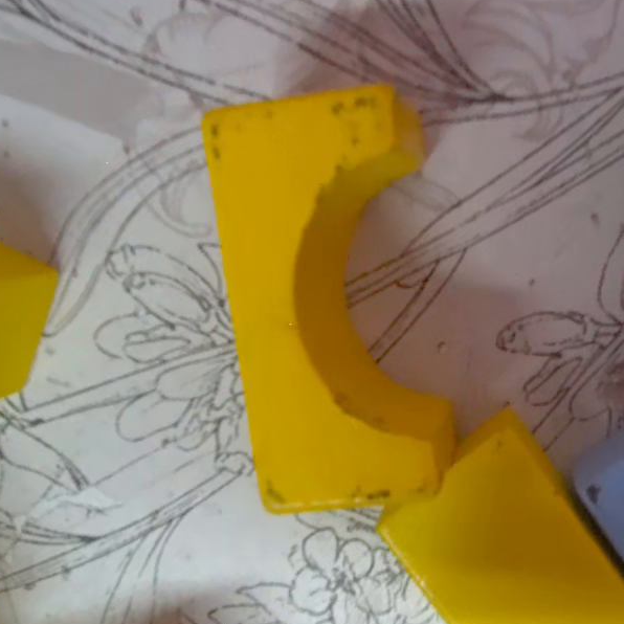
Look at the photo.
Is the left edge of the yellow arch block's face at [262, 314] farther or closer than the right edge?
Farther
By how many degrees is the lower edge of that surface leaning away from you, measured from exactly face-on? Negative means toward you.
6
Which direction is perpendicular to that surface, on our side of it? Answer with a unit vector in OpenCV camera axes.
x=-0.29, y=0.09, z=-0.95
